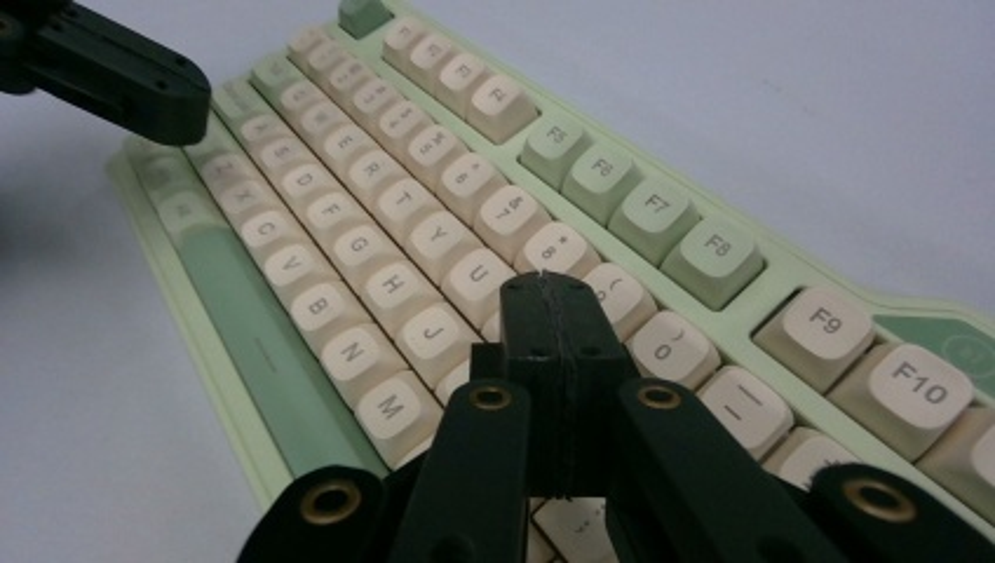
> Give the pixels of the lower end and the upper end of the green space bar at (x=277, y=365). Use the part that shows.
(x=358, y=493) and (x=194, y=232)
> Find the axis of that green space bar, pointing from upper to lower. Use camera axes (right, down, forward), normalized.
x=0.64, y=0.59, z=-0.50
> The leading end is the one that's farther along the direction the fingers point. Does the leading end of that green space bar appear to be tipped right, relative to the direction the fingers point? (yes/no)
no
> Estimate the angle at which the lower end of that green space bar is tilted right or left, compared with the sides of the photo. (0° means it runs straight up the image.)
32 degrees right
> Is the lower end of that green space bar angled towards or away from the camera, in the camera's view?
towards
